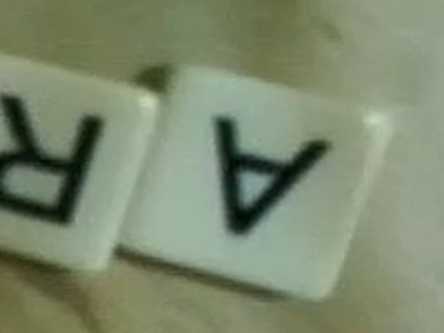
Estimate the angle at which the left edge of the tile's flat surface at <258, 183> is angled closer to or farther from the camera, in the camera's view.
16° closer to the camera
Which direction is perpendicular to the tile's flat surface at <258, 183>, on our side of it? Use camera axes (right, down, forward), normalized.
x=0.26, y=0.11, z=-0.96
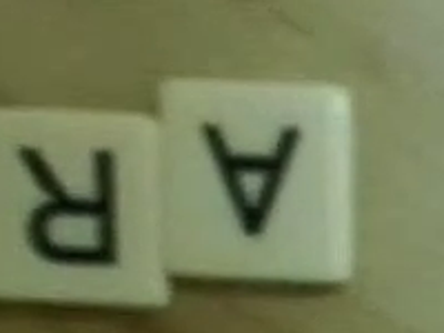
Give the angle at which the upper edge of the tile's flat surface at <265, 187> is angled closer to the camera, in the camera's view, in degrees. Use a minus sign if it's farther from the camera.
-3
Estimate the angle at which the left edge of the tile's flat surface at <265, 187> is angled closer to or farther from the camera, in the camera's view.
13° farther from the camera
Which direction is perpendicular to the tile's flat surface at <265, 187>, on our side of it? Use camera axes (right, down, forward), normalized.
x=-0.24, y=-0.07, z=-0.97
